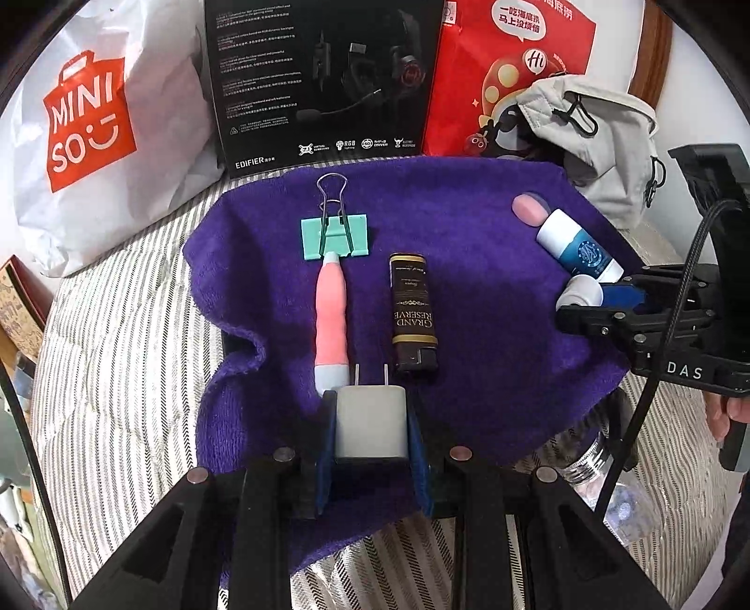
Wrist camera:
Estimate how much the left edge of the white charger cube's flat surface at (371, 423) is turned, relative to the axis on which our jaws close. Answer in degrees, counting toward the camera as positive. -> -2
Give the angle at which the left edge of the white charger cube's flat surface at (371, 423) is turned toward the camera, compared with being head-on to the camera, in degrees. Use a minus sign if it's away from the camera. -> -1
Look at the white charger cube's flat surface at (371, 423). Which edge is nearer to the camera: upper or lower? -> lower
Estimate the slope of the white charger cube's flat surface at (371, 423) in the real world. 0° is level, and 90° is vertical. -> 3 degrees
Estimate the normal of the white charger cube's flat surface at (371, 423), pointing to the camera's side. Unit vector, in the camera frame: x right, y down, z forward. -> x=-0.01, y=-0.57, z=-0.82
